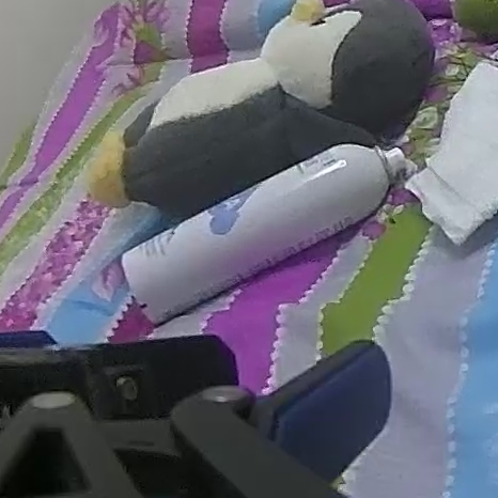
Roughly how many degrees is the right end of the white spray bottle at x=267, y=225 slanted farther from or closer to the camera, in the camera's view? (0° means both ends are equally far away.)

Closer to the camera by 1 degree

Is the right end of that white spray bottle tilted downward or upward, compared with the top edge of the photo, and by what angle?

Upward by 27 degrees

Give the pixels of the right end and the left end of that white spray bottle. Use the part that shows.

x=407, y=154 and x=131, y=297

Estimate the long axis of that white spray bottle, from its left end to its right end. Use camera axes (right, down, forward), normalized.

[0.89, -0.45, -0.05]

